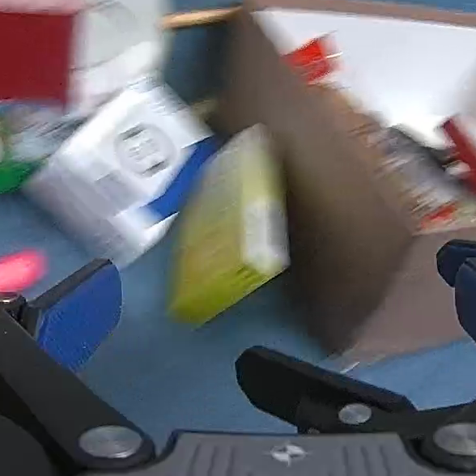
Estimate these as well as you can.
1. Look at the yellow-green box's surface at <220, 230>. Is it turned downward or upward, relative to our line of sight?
upward
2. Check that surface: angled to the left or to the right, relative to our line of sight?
to the left
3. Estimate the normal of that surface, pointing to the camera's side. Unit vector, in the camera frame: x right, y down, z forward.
(-0.73, -0.49, -0.47)
